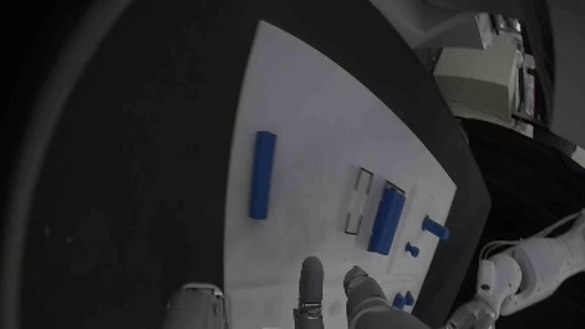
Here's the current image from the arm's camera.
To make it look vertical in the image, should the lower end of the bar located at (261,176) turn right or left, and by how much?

Turn it 6° right

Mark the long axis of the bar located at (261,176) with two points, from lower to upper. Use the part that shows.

(258,220) and (267,131)

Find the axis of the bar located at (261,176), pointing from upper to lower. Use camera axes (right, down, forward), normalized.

x=-0.15, y=0.99, z=-0.02

